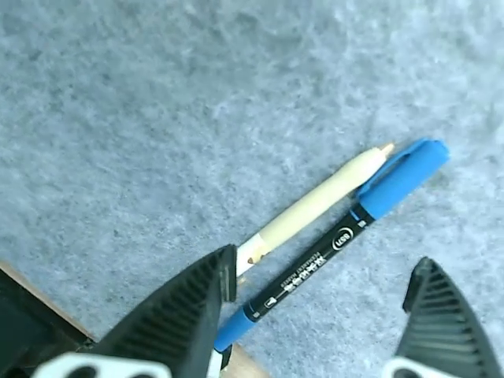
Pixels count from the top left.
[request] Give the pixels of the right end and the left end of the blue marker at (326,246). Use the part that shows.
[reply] (441,142) and (214,348)
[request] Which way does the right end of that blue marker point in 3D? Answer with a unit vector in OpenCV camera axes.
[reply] (0.67, -0.70, -0.25)
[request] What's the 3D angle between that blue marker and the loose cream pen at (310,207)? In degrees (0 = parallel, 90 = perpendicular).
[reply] 6°
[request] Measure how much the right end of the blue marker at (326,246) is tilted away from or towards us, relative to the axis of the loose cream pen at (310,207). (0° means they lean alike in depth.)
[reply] 3° towards us
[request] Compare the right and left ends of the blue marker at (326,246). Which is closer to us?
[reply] The right end
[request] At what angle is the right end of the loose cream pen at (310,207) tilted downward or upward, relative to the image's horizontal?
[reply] 38° upward
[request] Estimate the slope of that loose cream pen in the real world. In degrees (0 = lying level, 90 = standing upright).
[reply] 0°
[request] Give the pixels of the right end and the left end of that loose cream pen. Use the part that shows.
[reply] (392,143) and (231,268)
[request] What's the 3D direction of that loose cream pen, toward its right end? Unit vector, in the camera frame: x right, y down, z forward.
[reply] (0.75, -0.62, -0.21)
